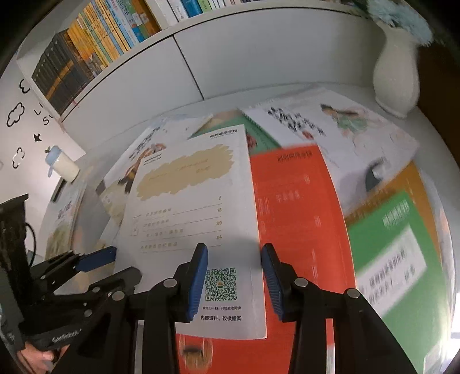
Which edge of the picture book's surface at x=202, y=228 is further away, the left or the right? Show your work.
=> Normal (right, down, forward): x=-0.32, y=-0.55, z=-0.77
Result: left
